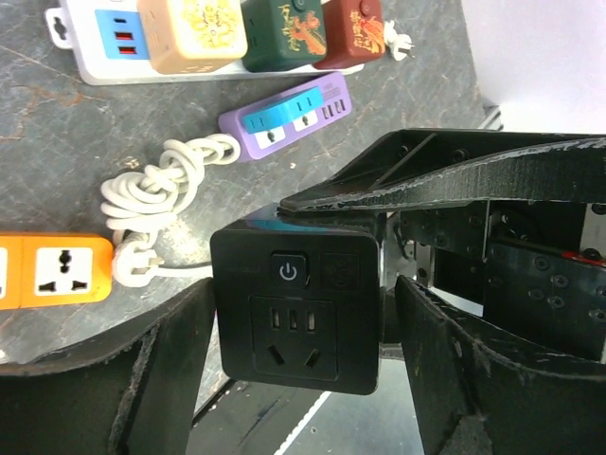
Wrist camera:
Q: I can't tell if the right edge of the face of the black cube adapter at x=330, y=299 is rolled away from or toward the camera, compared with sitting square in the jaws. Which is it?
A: toward
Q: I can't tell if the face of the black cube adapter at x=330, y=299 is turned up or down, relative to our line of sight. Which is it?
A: down
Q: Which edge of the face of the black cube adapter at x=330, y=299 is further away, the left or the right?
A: left
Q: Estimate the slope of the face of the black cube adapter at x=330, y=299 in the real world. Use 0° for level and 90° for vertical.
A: 54 degrees
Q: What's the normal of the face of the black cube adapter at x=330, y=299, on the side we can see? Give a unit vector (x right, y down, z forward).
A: [-0.24, 0.19, -0.95]
